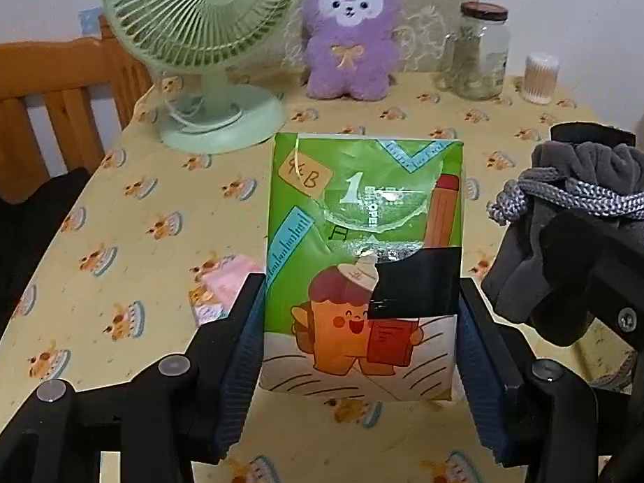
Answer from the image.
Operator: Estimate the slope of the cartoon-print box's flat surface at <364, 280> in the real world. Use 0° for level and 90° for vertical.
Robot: 45 degrees
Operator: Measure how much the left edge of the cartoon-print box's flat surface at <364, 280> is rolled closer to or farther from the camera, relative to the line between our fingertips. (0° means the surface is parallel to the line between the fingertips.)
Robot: 1 degree farther
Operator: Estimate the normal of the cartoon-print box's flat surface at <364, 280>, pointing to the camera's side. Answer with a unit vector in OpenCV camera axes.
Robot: x=-0.08, y=-0.03, z=-1.00
